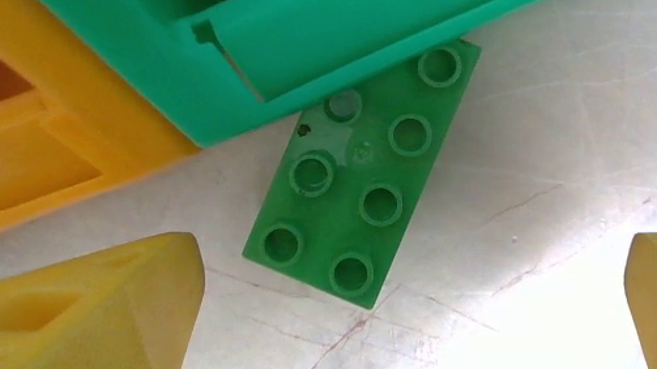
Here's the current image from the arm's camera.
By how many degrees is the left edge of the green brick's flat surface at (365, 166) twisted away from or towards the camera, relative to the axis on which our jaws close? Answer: 1° towards the camera
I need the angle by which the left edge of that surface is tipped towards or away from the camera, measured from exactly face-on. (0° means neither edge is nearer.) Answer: 4° away from the camera
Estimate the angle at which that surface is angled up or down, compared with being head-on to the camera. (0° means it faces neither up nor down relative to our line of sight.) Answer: 6° down
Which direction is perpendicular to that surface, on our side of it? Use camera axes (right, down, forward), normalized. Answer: [-0.13, 0.14, -0.98]
